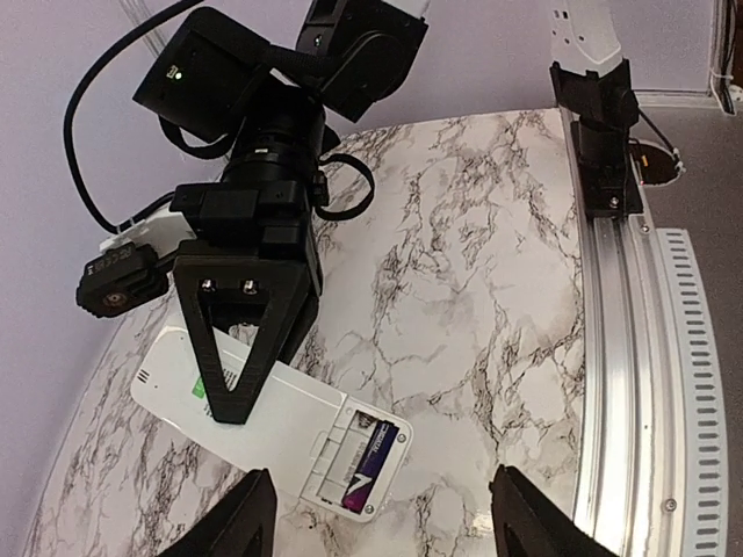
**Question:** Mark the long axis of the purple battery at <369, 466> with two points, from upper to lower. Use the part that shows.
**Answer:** <389, 423> and <349, 509>

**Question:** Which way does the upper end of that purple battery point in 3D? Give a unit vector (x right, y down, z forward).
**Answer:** x=0.42, y=-0.82, z=0.38

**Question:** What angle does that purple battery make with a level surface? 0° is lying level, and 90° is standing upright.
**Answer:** 5°

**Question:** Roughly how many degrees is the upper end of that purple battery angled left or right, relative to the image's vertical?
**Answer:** Right by 25°

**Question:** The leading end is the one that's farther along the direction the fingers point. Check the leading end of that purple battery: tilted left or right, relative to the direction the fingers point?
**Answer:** Right

